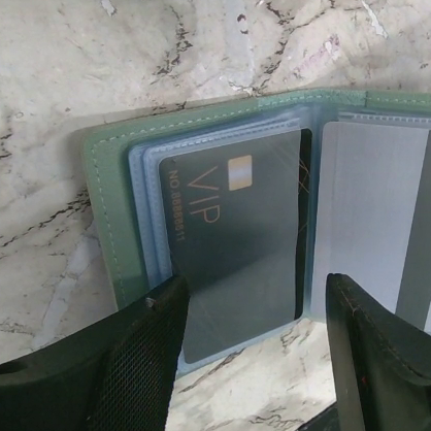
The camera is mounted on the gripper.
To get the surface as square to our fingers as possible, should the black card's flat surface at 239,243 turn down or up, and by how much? Turn it 21 deg down.
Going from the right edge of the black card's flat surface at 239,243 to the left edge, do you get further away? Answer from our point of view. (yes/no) No.
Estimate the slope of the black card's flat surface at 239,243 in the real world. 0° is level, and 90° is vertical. 2 deg.
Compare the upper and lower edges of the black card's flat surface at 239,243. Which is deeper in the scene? Lower.
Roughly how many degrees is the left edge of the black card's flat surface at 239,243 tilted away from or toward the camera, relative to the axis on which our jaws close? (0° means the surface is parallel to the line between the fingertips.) 31 deg toward.
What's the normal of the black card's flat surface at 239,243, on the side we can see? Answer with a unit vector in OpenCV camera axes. x=0.43, y=0.39, z=-0.81
